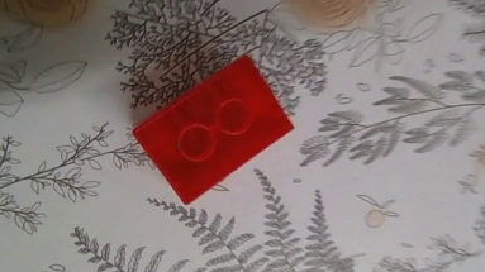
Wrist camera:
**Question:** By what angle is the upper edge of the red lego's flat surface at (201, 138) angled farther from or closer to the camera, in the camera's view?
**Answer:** Closer to the camera by 4°.

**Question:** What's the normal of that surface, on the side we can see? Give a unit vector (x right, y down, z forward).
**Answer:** x=0.20, y=0.07, z=-0.98

